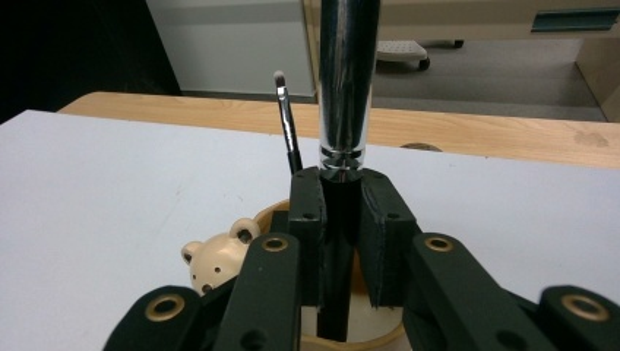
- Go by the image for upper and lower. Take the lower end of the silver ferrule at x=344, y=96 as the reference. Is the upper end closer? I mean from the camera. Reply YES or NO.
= YES
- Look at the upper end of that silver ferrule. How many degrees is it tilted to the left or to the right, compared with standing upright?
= right by 8 degrees
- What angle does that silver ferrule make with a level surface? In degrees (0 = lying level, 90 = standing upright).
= 80 degrees
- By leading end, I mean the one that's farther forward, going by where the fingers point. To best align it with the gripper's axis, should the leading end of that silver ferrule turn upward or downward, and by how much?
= turn it up by 73 degrees
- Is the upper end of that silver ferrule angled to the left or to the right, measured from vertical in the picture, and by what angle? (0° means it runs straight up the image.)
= right by 4 degrees
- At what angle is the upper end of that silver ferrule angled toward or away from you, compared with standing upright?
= away by 7 degrees
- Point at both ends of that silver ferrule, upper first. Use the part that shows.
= x=351, y=0 and x=338, y=181
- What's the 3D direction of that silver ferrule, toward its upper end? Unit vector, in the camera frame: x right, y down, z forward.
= x=0.01, y=-0.82, z=-0.58
